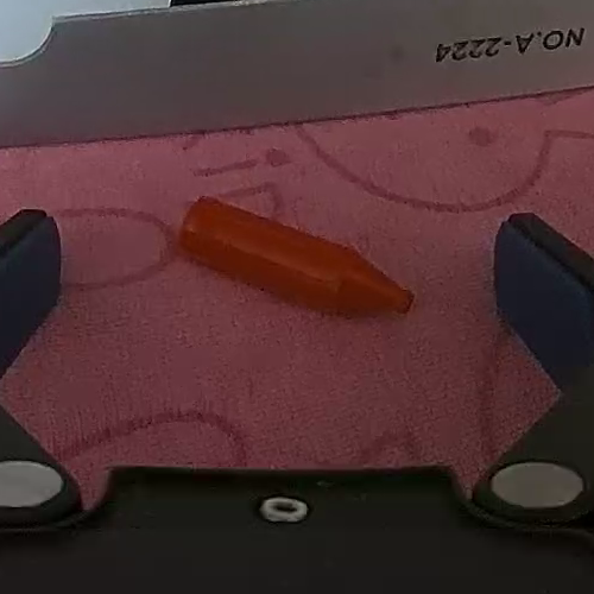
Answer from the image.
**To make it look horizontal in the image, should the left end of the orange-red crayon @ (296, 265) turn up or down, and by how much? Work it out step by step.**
Ends: left (183, 219); right (409, 309)
Result: turn it down by 22°

